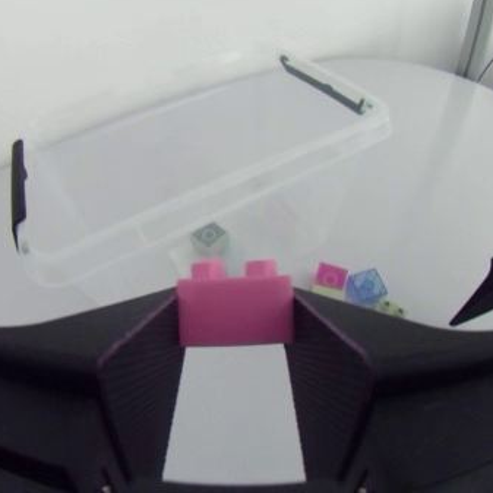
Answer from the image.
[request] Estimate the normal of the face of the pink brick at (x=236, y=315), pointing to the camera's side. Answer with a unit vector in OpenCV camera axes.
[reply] [-0.01, -0.03, -1.00]
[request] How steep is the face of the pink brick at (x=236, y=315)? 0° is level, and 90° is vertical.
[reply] 34 deg.
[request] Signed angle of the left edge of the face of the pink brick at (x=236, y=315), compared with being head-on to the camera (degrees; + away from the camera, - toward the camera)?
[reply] 2
